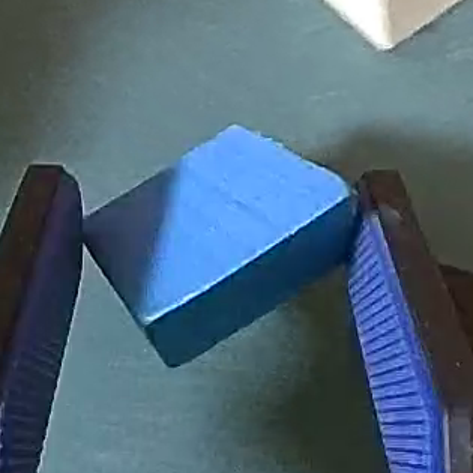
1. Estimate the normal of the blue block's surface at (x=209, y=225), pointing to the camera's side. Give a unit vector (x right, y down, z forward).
(-0.36, -0.72, -0.59)
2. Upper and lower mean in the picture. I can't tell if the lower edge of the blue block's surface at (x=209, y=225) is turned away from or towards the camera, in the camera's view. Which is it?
towards the camera
